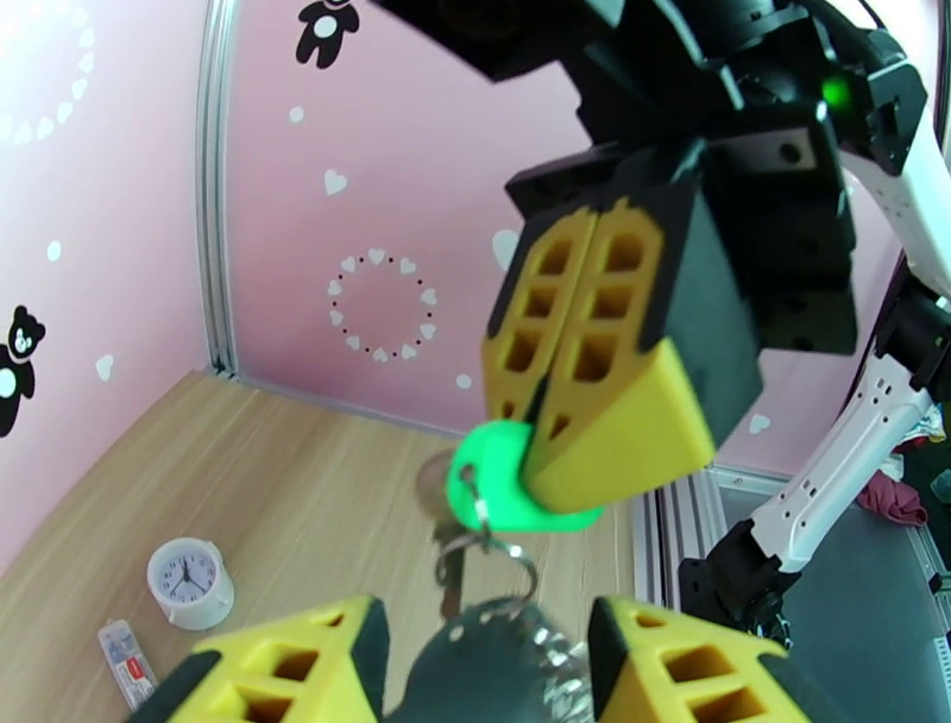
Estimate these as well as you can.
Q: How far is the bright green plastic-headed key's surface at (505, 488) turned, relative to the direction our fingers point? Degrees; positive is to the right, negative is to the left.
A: 37
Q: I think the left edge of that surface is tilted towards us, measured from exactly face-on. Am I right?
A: yes
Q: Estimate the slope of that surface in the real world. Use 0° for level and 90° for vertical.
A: 65 deg
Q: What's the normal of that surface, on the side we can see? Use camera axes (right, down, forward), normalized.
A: (0.56, 0.07, -0.83)
